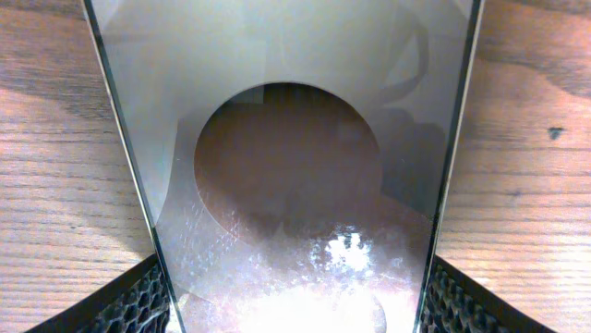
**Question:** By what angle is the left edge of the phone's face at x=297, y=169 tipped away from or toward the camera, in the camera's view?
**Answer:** Toward by 2°

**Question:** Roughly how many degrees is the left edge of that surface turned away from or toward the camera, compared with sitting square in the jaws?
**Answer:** Toward by 2°

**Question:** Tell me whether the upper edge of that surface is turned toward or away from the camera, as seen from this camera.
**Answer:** Toward

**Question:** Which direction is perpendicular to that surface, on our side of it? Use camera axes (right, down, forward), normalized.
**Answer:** (0.03, 0.39, -0.92)

